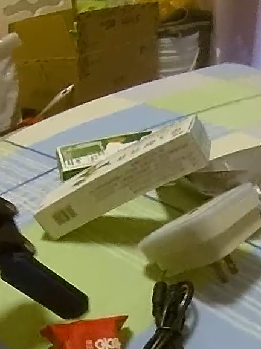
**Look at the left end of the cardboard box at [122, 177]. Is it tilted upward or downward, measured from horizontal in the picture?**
Downward

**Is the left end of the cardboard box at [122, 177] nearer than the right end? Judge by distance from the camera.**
No

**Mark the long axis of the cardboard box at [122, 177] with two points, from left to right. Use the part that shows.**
[40, 225] and [207, 134]

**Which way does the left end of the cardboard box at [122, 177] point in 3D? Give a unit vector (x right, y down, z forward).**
[-0.82, 0.45, 0.35]

